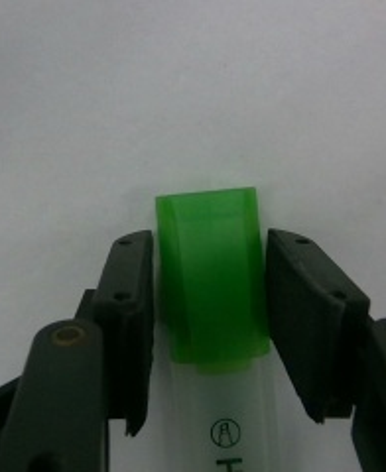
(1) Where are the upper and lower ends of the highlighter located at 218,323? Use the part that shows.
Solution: 209,192 and 228,471
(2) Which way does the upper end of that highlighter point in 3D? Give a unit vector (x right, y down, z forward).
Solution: x=-0.07, y=-0.99, z=-0.09
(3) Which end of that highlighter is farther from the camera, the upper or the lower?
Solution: the lower end
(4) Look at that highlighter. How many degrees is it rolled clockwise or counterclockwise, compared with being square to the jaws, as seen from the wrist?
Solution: 5 degrees counterclockwise
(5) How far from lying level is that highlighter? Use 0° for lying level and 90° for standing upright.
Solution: 1 degree
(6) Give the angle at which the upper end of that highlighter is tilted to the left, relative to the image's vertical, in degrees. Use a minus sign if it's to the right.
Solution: 4
